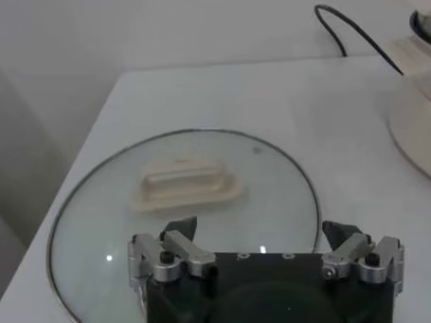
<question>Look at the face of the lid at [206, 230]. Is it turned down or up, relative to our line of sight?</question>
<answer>up</answer>
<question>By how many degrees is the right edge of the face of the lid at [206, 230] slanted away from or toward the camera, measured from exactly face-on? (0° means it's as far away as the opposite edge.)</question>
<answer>toward by 7°</answer>
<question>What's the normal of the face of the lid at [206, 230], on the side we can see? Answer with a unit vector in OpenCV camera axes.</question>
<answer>x=-0.07, y=-0.74, z=-0.67</answer>
